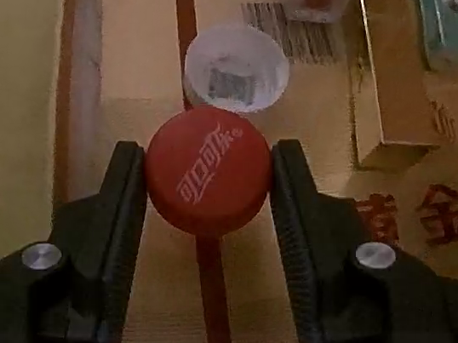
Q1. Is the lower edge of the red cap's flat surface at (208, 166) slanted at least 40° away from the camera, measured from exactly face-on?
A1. No.

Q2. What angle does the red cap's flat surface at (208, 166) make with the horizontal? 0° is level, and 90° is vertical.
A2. 6°.

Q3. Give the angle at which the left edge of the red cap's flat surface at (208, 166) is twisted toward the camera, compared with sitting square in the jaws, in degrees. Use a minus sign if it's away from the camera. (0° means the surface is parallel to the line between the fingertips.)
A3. 1

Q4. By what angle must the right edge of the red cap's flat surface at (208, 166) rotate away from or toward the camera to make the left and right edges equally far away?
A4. Turn it 2° toward the camera.

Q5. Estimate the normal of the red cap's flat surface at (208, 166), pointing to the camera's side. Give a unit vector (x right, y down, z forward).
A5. x=0.07, y=-0.33, z=-0.94

